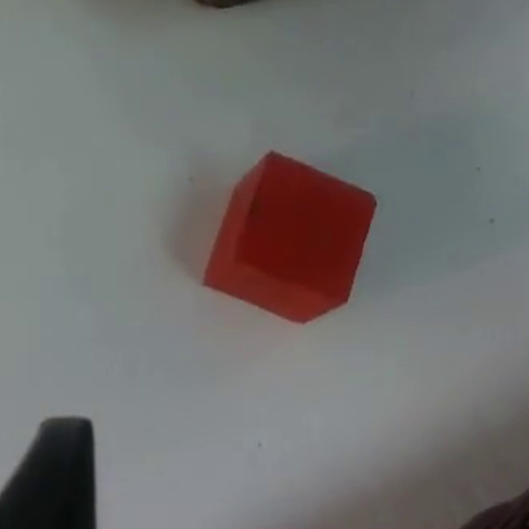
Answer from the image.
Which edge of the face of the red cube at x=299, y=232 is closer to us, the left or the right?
left
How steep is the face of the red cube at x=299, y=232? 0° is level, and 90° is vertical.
4°
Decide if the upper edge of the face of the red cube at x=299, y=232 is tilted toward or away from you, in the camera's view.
away
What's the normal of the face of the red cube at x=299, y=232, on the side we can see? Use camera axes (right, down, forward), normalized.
[0.26, -0.19, -0.94]
